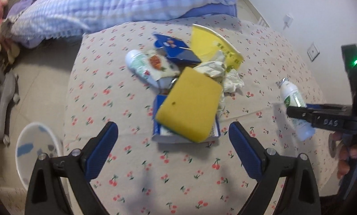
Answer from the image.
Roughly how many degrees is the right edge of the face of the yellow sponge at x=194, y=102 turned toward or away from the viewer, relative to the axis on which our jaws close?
away by 18 degrees
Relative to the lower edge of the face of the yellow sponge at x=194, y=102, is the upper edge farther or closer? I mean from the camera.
farther
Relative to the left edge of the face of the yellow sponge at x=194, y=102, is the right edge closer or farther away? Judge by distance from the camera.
farther away
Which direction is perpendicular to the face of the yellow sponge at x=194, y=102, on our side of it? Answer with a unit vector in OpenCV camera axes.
x=0.36, y=-0.48, z=-0.80
